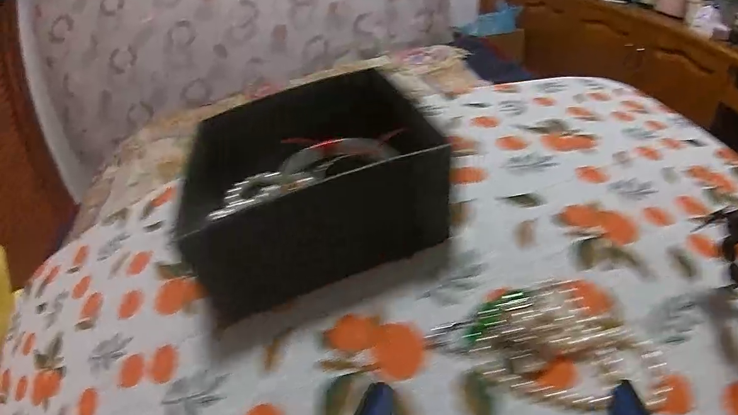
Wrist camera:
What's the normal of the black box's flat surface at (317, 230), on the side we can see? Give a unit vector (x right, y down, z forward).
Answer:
(0.29, 0.57, -0.77)
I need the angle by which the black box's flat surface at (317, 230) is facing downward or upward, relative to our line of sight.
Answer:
38° down
